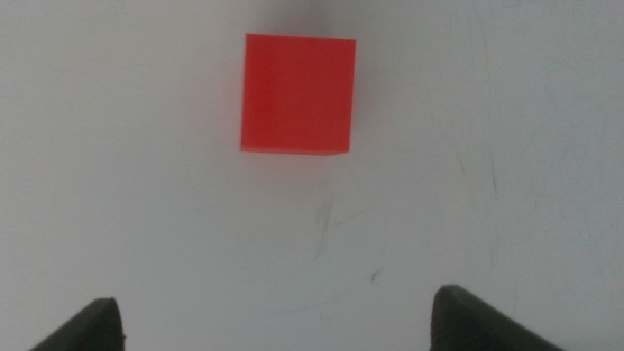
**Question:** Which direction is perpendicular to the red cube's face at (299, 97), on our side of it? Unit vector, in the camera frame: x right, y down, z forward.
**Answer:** (0.15, 0.19, -0.97)

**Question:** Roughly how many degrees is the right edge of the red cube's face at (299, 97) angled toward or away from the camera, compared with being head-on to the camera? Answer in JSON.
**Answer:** {"direction": "away", "degrees": 7}

